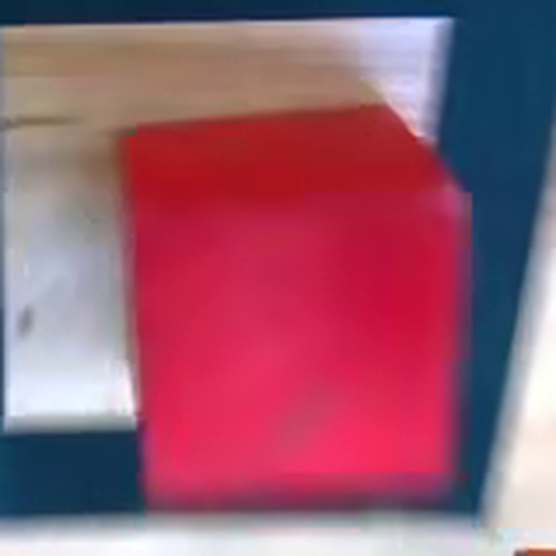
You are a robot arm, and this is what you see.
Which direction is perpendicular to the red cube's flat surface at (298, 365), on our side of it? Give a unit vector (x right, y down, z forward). x=0.14, y=0.36, z=-0.92
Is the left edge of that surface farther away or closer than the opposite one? Closer
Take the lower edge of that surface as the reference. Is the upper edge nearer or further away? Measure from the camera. Nearer
